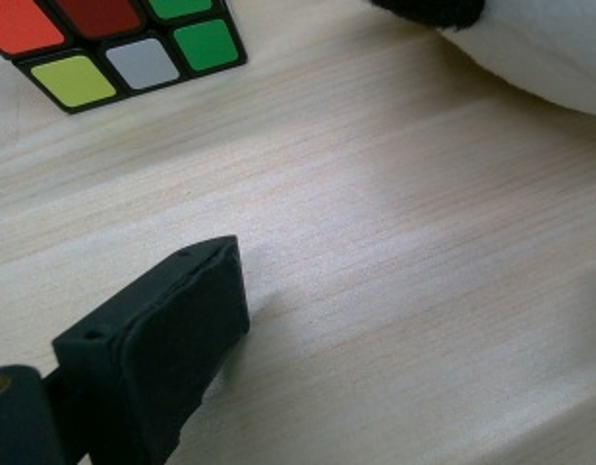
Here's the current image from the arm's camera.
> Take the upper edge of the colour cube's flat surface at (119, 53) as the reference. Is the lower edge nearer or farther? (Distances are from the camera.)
farther
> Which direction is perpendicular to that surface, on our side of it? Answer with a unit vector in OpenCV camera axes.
x=0.28, y=0.82, z=-0.50
